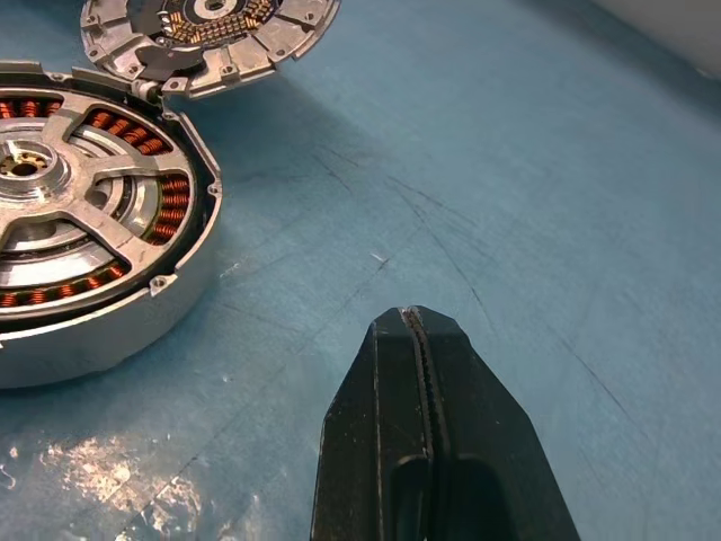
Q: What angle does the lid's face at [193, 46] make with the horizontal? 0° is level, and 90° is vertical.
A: 19°
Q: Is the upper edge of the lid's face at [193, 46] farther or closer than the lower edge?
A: farther
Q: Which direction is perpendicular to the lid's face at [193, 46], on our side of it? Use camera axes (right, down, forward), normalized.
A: (0.00, -0.48, -0.88)
